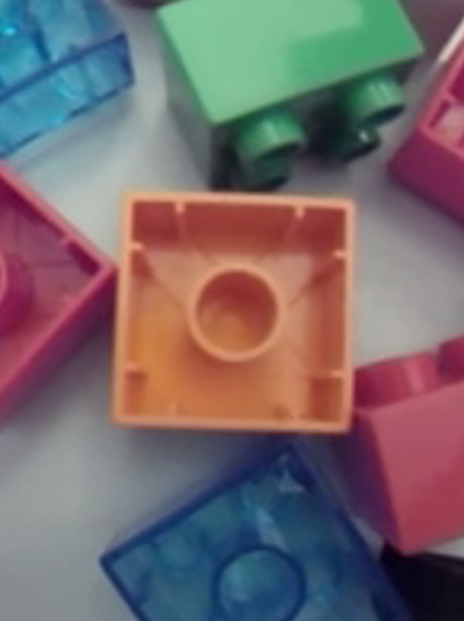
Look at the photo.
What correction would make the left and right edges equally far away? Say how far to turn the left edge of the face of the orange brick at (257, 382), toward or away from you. Turn it away from me by 5°
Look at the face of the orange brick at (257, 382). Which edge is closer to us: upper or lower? Lower
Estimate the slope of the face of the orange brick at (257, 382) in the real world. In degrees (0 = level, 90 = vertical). 8°
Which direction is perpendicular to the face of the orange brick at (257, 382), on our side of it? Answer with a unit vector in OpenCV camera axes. (0.05, -0.25, -0.97)
